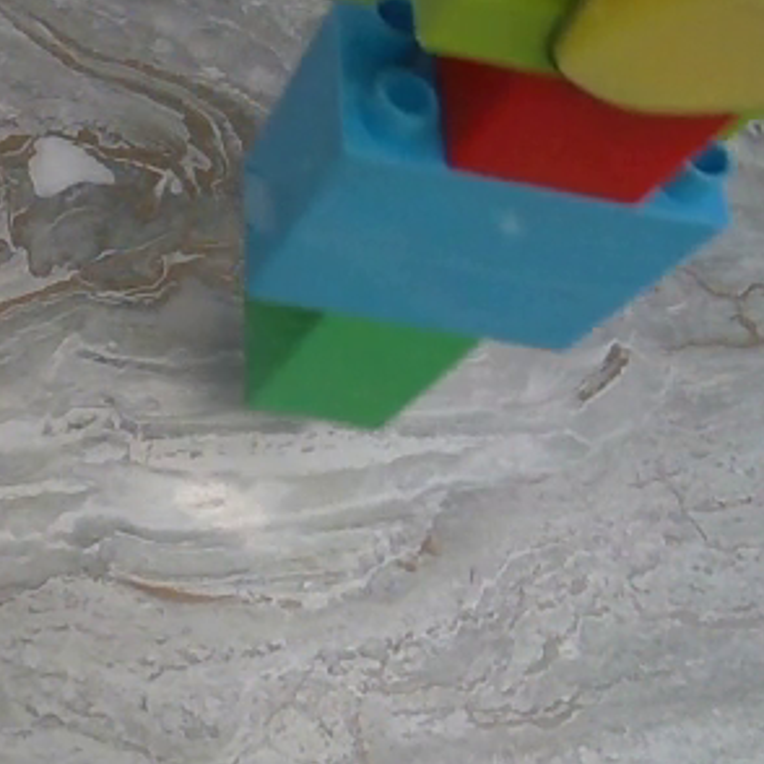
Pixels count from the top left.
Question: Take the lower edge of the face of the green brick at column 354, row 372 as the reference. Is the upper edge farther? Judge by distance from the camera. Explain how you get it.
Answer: Normal (right, down, forward): x=-0.02, y=0.89, z=-0.47
Result: no

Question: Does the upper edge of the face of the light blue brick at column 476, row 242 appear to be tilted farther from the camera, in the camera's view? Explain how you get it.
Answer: Normal (right, down, forward): x=0.00, y=0.85, z=-0.53
Result: no

